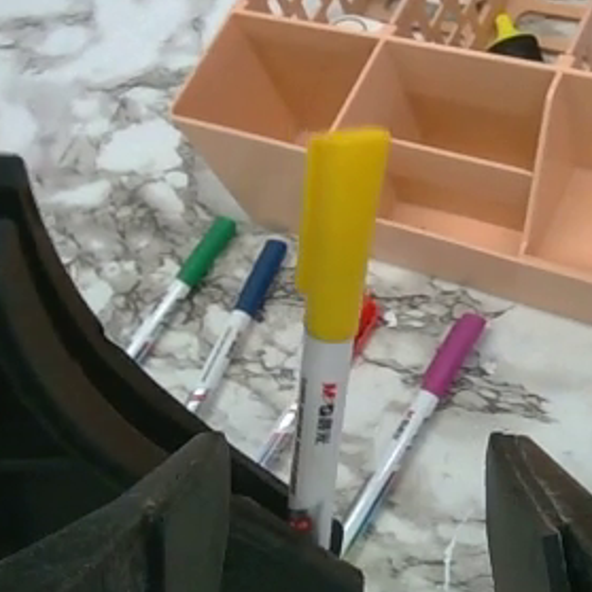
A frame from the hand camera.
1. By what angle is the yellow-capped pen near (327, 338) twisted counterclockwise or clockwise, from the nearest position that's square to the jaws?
Clockwise by 7°
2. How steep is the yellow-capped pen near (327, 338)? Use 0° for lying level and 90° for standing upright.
47°
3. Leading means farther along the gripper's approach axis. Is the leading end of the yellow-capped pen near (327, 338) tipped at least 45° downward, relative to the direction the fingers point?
No
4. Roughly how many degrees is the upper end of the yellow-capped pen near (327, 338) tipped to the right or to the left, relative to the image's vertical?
To the right by 5°
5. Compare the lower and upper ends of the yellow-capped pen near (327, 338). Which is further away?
The lower end
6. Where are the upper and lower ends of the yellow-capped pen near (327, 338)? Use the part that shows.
(346, 125) and (309, 550)
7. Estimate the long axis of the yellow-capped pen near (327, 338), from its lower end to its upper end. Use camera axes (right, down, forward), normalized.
x=0.06, y=-0.90, z=-0.43
